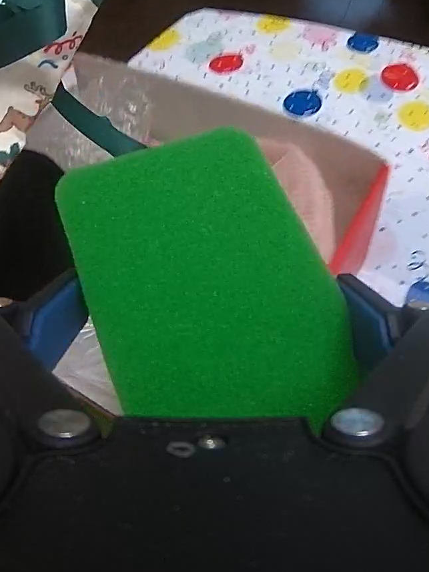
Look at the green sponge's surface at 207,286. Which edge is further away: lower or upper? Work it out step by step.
Normal (right, down, forward): [-0.01, -0.30, -0.95]
Result: Upper.

